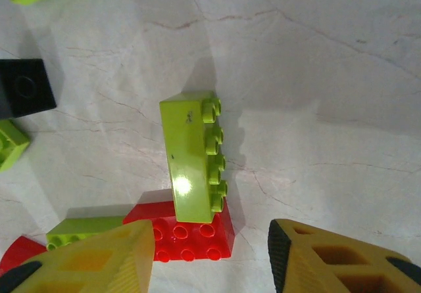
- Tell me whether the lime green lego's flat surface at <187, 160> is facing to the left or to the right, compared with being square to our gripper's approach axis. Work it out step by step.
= Normal (right, down, forward): [-0.22, 0.33, -0.92]
Fingers: [-0.01, -0.48, 0.88]
Result: to the left
